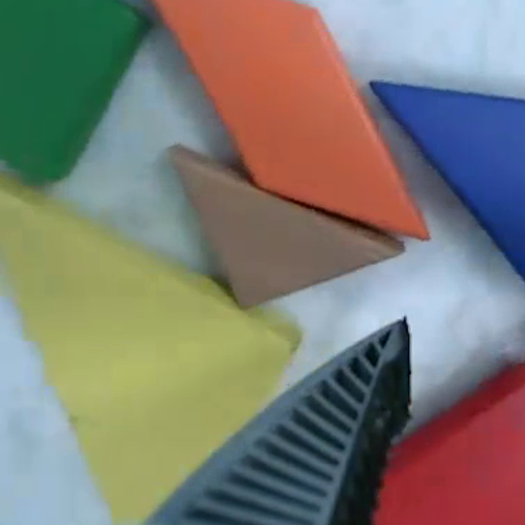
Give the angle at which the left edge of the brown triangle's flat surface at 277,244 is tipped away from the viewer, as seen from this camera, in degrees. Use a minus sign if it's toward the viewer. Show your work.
Normal (right, down, forward): (-0.36, 0.33, -0.87)
Result: 21

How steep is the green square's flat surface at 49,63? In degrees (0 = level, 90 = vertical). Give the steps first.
Normal (right, down, forward): (-0.17, 0.31, -0.93)
Up: (-0.19, 0.25, -0.95)
Result: 4 degrees

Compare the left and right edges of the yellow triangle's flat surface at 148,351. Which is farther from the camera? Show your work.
Normal (right, down, forward): (-0.22, 0.29, -0.93)
Result: The left edge

